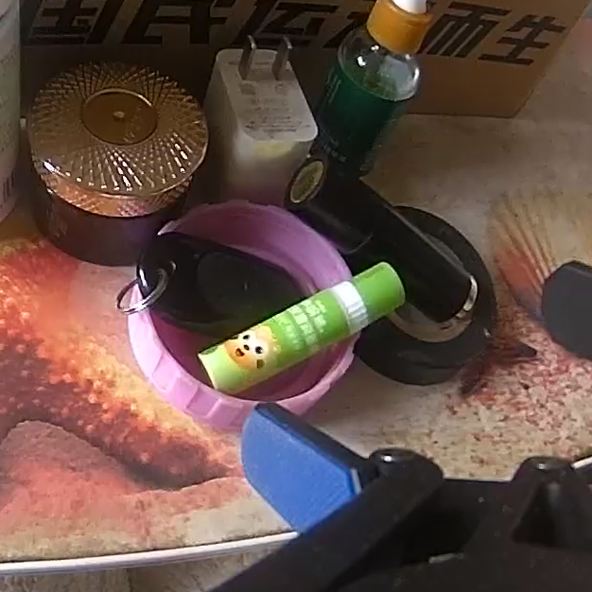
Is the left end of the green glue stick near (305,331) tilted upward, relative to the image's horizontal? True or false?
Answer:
False.
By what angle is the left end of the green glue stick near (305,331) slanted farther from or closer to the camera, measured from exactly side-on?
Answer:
Closer by 12 degrees.
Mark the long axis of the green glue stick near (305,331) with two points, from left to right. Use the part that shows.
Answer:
(208,381) and (400,278)
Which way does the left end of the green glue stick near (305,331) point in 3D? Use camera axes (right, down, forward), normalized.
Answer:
[-0.87, 0.44, -0.22]
